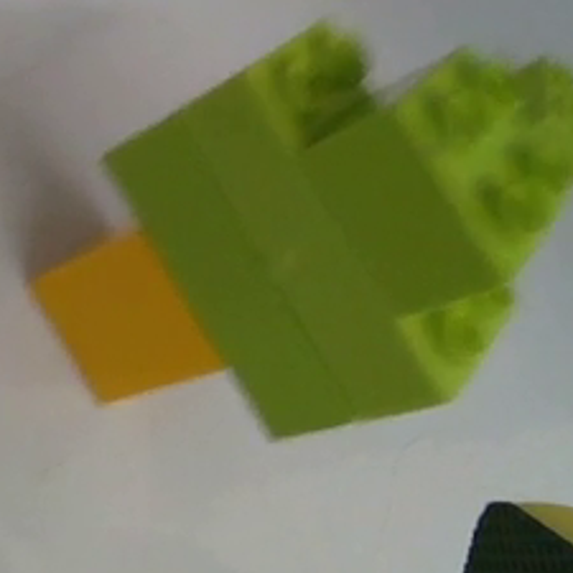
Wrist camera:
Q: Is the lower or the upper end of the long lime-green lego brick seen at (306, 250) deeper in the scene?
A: the lower end
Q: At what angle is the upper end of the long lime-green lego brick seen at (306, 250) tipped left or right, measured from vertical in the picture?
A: left by 32°
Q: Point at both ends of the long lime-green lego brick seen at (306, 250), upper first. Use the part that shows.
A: (207, 94) and (411, 418)
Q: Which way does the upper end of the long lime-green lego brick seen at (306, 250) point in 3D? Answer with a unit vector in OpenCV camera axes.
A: [-0.50, -0.84, -0.21]
